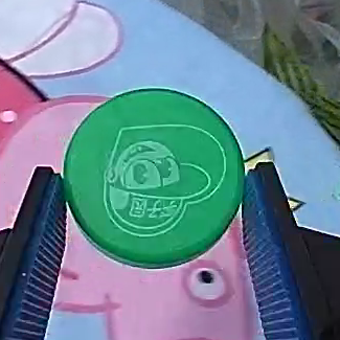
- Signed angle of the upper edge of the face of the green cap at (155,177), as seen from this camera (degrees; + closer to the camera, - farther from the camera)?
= -13
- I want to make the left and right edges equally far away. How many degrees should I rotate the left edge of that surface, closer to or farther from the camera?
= turn it 5 deg farther from the camera
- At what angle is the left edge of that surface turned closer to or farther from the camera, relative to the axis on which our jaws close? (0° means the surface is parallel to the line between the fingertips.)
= 4 deg closer to the camera
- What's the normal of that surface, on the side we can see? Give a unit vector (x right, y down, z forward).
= [0.10, -0.23, -0.97]
